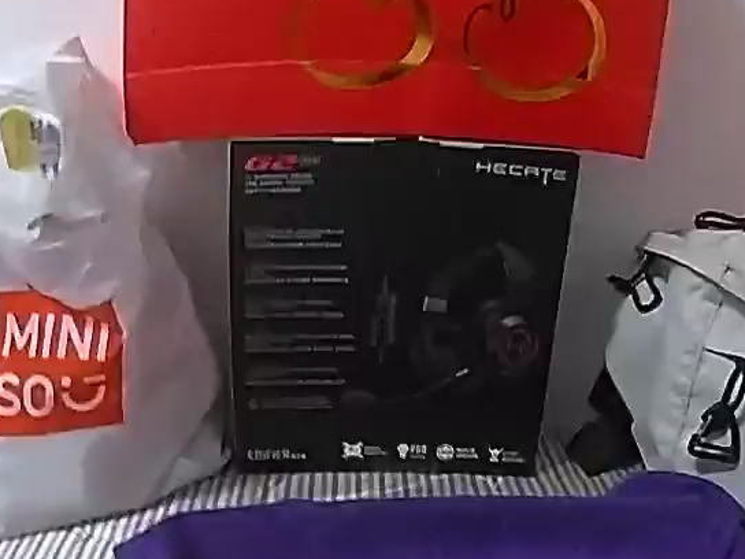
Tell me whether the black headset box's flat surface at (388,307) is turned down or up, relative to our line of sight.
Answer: down
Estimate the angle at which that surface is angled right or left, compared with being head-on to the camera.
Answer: right by 2°
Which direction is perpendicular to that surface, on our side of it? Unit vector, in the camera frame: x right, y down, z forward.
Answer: x=0.02, y=0.25, z=-0.97
